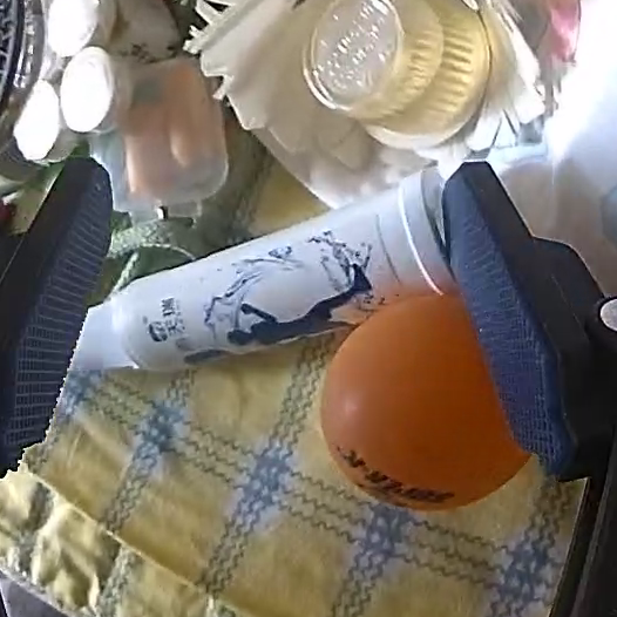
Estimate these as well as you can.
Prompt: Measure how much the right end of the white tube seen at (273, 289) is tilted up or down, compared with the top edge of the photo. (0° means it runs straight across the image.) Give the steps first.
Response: Ends: right (476, 210); left (64, 350)
Result: up by 19 degrees

